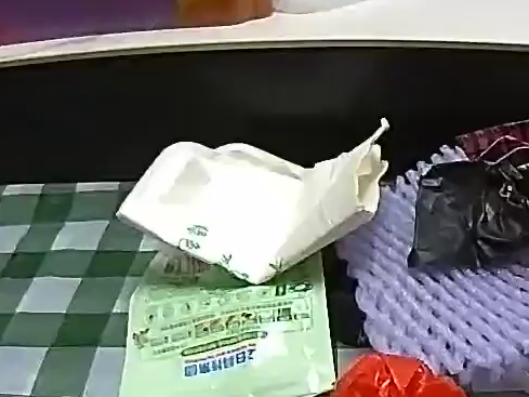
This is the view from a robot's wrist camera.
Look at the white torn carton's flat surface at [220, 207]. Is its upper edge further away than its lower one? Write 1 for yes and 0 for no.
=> 1
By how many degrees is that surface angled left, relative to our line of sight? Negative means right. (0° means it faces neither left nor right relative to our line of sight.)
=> -2
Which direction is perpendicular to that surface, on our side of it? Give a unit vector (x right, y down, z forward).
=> (0.09, -0.57, -0.82)
